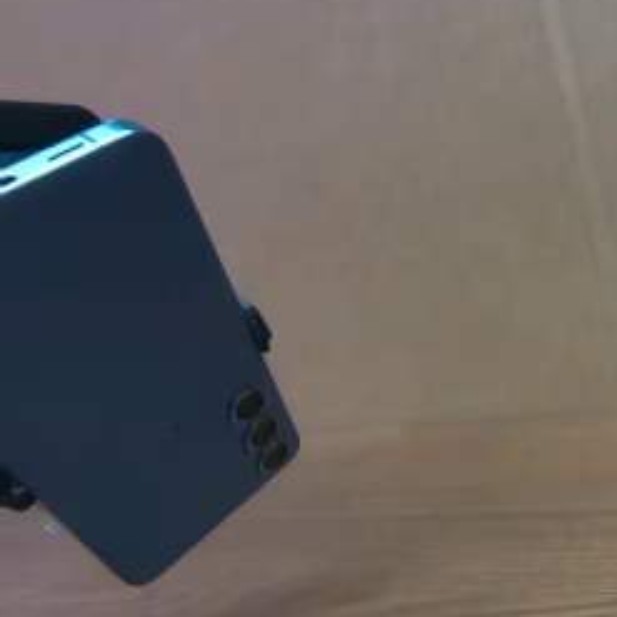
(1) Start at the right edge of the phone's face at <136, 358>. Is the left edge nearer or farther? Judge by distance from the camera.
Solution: Nearer
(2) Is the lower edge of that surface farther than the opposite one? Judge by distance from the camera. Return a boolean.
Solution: True
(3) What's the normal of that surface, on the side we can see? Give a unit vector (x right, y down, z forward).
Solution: x=0.66, y=0.42, z=-0.62
